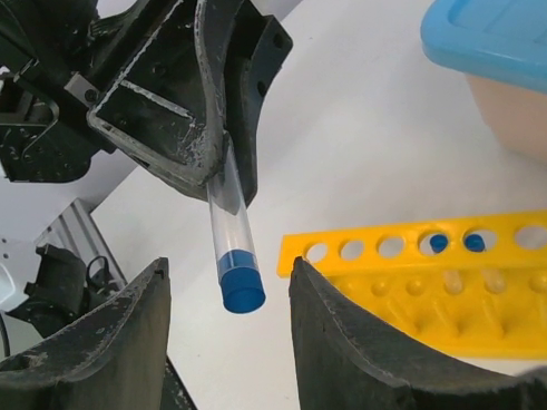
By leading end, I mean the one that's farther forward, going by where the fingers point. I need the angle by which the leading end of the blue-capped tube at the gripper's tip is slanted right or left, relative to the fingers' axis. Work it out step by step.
Ends: upper (219, 143); lower (243, 313)
Axis, lower to upper (right, down, forward): (-0.16, -0.69, 0.71)
Fingers: (-0.05, -0.77, 0.64)
Result: 6 degrees left
